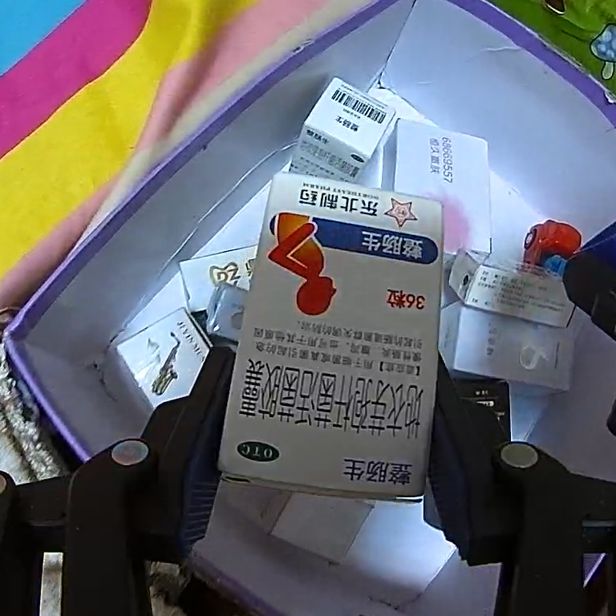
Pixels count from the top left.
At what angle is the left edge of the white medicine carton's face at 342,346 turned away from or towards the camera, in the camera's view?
towards the camera by 7 degrees

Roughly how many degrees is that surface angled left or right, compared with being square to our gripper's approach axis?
right by 4 degrees

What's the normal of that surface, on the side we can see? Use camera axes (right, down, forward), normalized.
[0.05, -0.19, -0.98]

